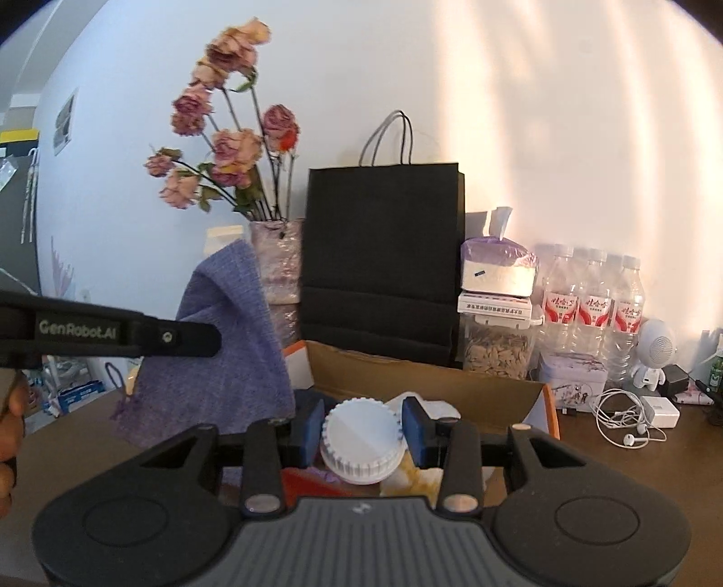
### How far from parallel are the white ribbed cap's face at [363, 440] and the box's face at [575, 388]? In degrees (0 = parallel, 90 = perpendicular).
54 degrees.

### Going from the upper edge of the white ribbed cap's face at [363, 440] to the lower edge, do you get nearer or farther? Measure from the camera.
Nearer.

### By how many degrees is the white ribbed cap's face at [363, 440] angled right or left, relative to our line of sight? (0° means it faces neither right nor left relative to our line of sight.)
3 degrees right.

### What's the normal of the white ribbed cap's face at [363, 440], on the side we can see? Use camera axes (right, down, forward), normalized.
x=0.05, y=-0.73, z=-0.68

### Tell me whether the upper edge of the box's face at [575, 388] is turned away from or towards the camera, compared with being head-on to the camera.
Towards the camera.

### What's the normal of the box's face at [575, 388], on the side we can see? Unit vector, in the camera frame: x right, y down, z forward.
x=-0.27, y=0.07, z=-0.96

